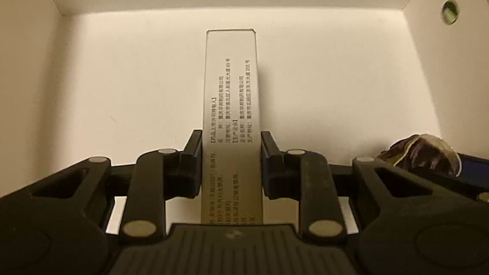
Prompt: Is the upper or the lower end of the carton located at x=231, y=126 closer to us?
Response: The lower end.

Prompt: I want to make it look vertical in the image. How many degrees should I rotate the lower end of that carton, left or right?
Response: 0 degrees.

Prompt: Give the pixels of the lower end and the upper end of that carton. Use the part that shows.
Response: x=231, y=224 and x=232, y=29

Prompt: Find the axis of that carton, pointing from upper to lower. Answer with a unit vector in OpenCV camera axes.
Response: x=0.01, y=0.97, z=-0.23

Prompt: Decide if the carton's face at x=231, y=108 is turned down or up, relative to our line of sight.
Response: Up.

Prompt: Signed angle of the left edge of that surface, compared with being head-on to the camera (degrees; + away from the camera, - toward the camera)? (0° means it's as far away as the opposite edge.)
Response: -1

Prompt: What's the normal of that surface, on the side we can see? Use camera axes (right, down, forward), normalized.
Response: x=0.05, y=-0.24, z=-0.97

